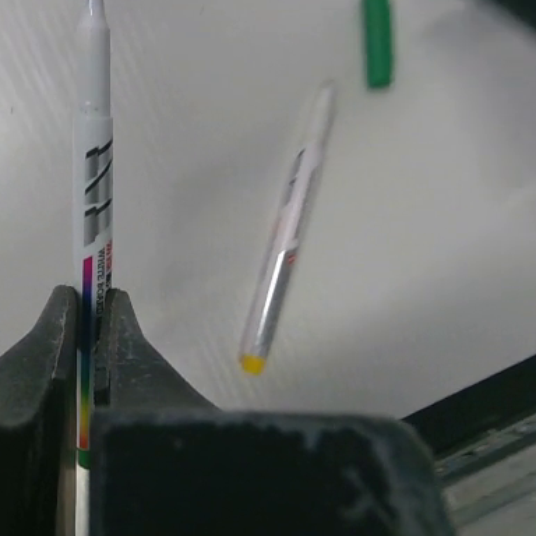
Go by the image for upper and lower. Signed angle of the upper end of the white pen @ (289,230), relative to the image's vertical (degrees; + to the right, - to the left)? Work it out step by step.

Ends: upper (332,83); lower (246,371)
Result: 17

